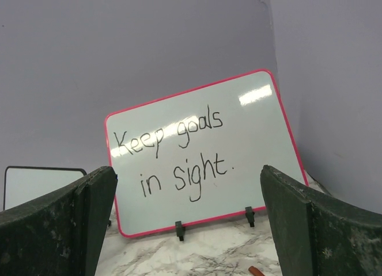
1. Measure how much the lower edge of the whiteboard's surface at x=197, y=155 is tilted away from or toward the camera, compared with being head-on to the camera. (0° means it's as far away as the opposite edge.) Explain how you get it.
Normal (right, down, forward): (-0.21, -0.20, -0.96)
Result: Toward by 8 degrees
